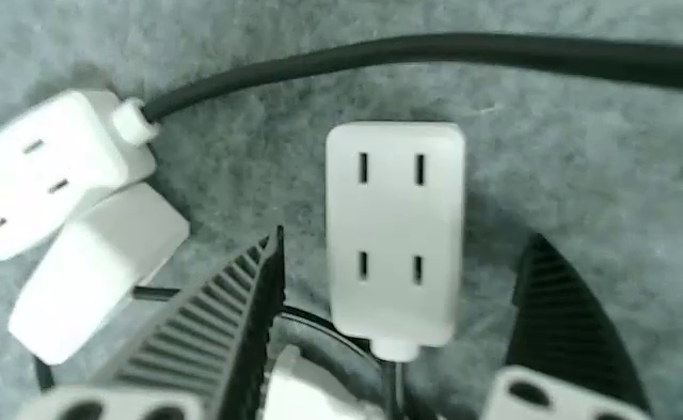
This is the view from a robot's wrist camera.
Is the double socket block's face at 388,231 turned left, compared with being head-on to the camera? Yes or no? Yes
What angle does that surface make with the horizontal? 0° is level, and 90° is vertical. 2 deg
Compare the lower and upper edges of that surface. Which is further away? Lower
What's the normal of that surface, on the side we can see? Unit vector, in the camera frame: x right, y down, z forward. x=-0.29, y=0.26, z=-0.92
